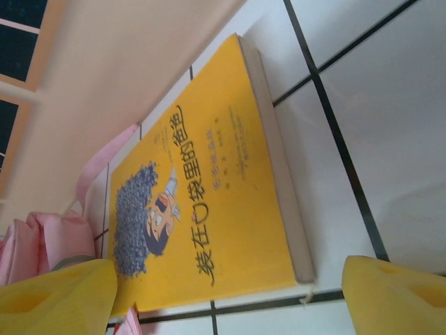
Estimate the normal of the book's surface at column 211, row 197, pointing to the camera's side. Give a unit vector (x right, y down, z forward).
x=-0.76, y=-0.20, z=-0.62

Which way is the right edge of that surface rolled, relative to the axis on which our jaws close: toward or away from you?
Toward.

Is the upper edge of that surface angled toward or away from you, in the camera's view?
Away.

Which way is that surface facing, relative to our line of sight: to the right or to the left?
Left.

